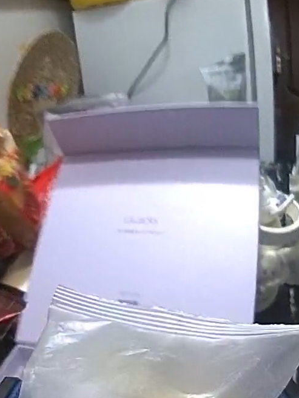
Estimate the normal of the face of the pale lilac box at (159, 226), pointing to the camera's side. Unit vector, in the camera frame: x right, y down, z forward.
x=-0.25, y=-0.51, z=-0.83

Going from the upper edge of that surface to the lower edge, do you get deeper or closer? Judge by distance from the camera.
Closer.

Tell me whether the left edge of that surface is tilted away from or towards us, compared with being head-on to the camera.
Away.

